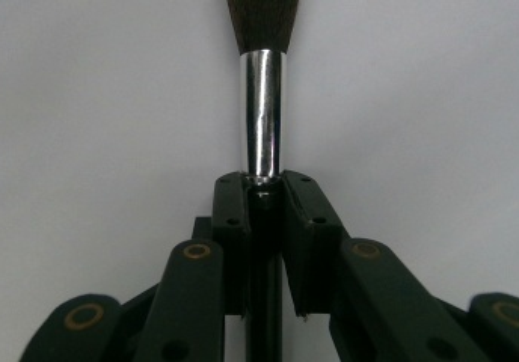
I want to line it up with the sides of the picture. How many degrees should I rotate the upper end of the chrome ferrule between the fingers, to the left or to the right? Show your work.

Ends: upper (x=264, y=50); lower (x=260, y=184)
Result: turn it 2° left

